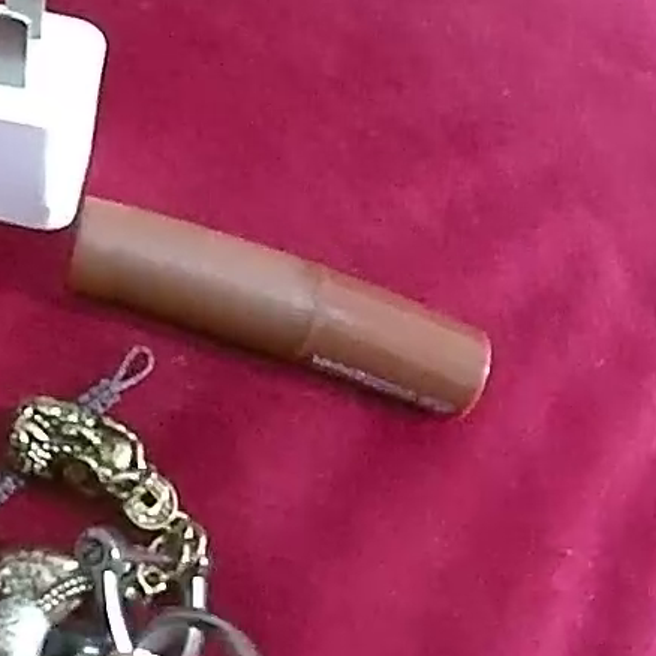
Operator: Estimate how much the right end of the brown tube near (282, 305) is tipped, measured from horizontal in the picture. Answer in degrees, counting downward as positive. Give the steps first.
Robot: Ends: right (485, 382); left (73, 243)
Result: 19
